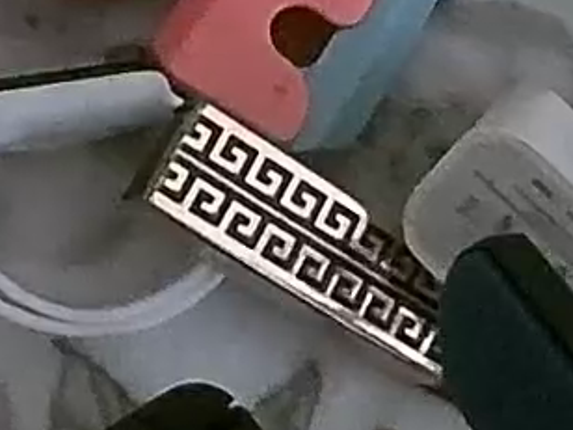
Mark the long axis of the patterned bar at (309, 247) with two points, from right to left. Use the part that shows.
(458, 355) and (160, 138)
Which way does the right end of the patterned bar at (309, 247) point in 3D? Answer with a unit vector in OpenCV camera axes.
(0.76, 0.56, 0.32)
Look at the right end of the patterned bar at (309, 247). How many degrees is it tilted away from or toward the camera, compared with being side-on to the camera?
Away from the camera by 21 degrees.
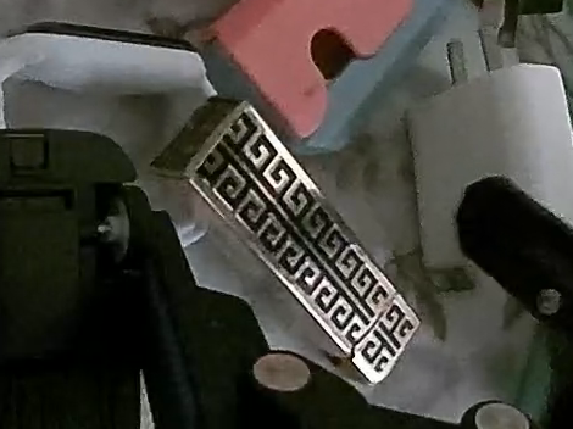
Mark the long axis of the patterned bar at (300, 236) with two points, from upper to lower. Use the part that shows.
(194, 112) and (402, 361)
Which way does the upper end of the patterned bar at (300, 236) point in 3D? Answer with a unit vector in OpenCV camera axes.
(-0.54, -0.64, -0.55)
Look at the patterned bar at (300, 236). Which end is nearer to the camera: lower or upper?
The upper end.
